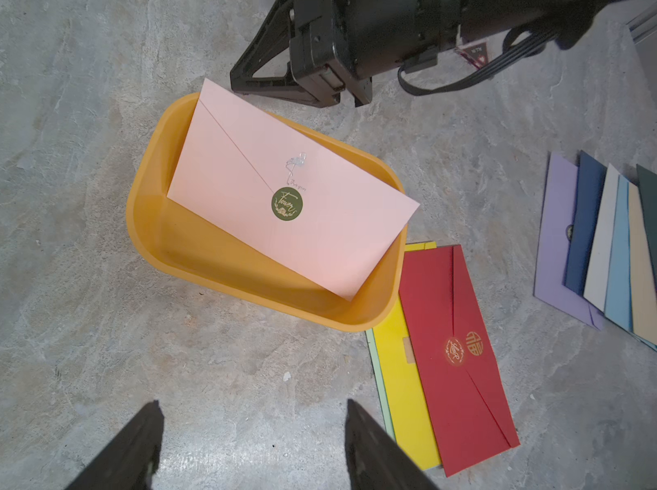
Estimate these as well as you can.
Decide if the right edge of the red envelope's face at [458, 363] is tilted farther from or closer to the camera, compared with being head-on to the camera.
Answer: Farther from the camera
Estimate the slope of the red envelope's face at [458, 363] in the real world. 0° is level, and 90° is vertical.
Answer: 1 degree
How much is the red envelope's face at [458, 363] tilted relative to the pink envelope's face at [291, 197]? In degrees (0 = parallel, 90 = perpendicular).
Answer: 40 degrees
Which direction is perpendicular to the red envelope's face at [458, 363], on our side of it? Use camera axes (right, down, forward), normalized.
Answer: x=0.44, y=-0.23, z=-0.87
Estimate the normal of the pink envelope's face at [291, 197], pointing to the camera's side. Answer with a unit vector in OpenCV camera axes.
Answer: x=0.09, y=0.35, z=-0.93
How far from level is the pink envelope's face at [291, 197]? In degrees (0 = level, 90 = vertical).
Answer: 39 degrees
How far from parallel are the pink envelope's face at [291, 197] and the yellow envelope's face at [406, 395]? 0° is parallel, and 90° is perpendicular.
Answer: 40 degrees
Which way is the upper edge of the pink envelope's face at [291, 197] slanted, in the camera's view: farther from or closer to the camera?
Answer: Closer to the camera
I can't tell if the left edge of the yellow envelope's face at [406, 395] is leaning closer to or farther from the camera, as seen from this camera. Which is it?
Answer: Closer to the camera
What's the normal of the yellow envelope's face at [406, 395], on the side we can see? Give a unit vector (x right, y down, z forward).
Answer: x=0.44, y=-0.23, z=-0.87
